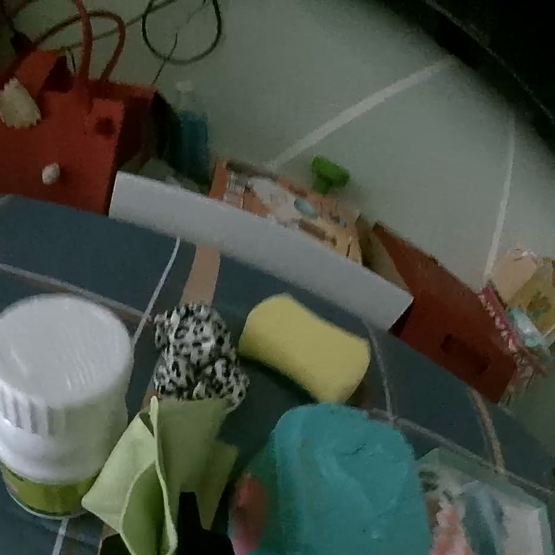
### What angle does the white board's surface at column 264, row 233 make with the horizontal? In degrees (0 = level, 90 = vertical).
77°.

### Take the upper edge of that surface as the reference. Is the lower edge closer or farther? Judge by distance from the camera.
Farther.

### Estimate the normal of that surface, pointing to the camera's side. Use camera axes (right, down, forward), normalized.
x=0.12, y=0.33, z=-0.93

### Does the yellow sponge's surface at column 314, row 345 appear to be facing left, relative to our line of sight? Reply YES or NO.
NO

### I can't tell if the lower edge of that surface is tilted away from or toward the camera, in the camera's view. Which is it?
Toward.

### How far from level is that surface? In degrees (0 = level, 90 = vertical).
13°.

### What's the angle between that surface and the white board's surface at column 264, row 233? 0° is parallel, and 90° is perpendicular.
78°.

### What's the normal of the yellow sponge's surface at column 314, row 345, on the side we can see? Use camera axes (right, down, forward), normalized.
x=0.25, y=-0.83, z=-0.49

